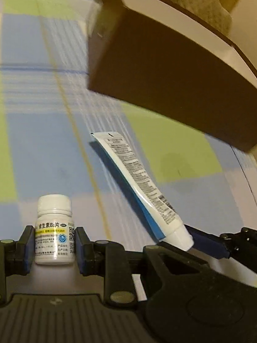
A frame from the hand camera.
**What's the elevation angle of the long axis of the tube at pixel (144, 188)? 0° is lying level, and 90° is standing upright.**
5 deg

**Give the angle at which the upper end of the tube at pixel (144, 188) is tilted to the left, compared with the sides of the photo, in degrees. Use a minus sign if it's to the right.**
33

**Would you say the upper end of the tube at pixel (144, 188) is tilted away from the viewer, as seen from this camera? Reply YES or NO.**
YES

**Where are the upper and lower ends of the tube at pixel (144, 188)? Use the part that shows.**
(101, 125) and (183, 253)

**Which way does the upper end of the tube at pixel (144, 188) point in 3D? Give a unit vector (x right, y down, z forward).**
[-0.54, -0.80, 0.25]

